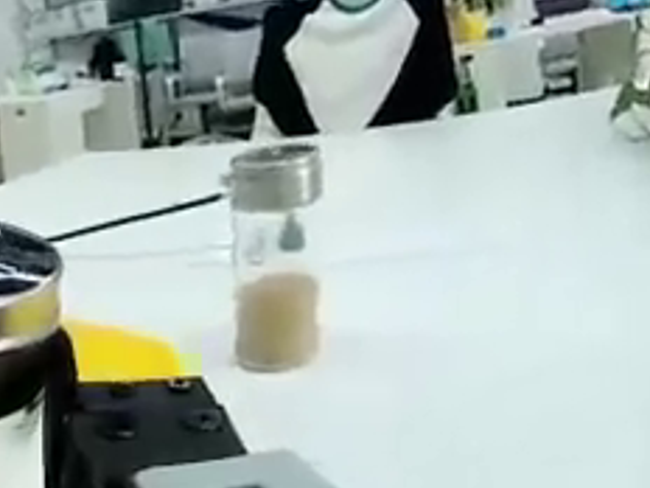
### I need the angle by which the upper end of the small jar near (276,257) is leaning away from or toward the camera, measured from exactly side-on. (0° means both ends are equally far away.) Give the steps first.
Ends: upper (271,147); lower (273,367)
Axis, lower to upper (right, down, forward): x=-0.04, y=-0.93, z=-0.36
Result: 23 degrees toward

